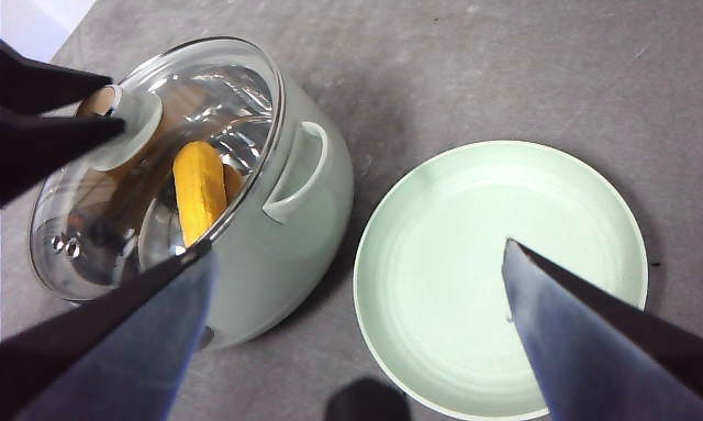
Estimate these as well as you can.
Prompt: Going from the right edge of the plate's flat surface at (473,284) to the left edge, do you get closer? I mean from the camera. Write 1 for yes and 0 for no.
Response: 0

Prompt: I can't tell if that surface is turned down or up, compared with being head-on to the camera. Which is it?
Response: up

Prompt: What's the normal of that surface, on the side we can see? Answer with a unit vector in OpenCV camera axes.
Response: (-0.45, -0.44, -0.78)

